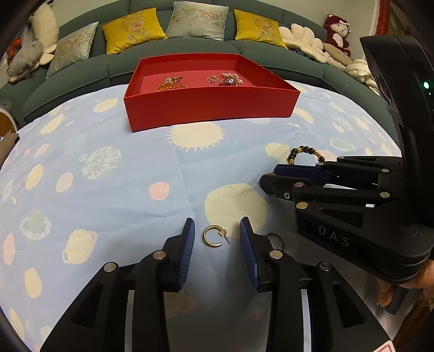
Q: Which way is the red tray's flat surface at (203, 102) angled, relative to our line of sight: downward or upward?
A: down
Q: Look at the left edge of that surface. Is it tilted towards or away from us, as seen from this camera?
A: towards
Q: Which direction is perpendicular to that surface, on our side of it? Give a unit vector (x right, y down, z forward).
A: x=0.29, y=0.78, z=-0.55
